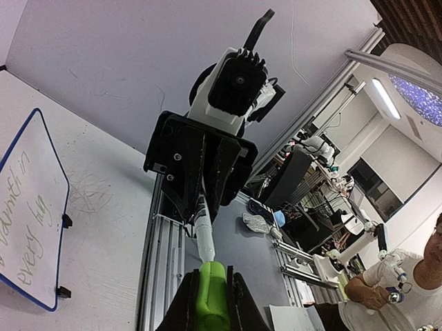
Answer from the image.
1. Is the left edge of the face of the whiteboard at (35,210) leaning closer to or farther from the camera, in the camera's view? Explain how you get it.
Normal (right, down, forward): x=0.94, y=-0.11, z=0.31
Result: closer to the camera
